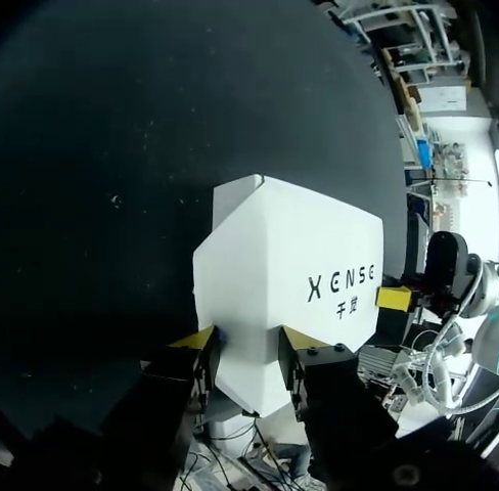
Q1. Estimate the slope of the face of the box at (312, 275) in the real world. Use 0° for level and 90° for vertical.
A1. 1°

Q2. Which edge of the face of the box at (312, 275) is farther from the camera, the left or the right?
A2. right

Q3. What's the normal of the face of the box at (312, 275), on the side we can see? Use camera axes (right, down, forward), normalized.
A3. (0.62, 0.05, -0.78)

